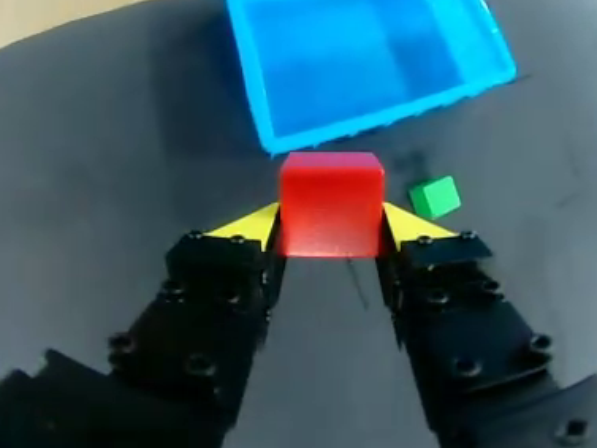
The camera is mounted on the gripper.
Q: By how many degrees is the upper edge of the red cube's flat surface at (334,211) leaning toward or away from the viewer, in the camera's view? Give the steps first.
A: Normal (right, down, forward): [-0.08, 0.45, -0.89]
Result: 25 degrees toward the viewer.
